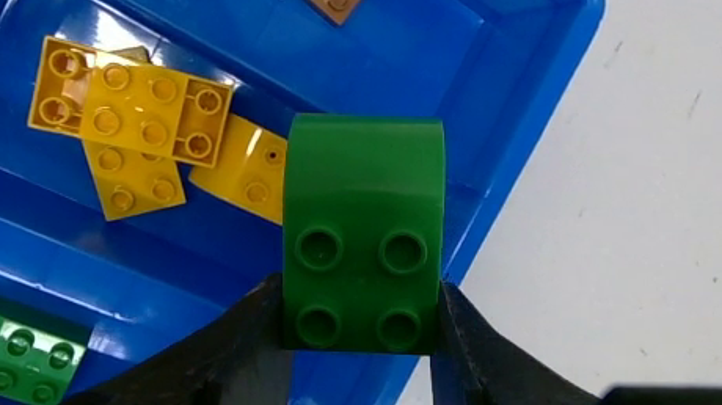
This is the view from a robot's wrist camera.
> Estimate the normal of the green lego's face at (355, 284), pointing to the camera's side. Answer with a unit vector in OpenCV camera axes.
x=-0.02, y=0.18, z=-0.98
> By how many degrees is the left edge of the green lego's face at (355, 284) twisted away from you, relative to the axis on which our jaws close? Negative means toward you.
-2
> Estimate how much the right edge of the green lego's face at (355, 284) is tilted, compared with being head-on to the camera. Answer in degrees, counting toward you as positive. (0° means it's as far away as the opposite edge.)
1
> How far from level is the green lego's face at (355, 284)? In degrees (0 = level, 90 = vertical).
18 degrees
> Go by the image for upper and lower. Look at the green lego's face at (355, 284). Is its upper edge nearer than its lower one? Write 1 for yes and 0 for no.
1
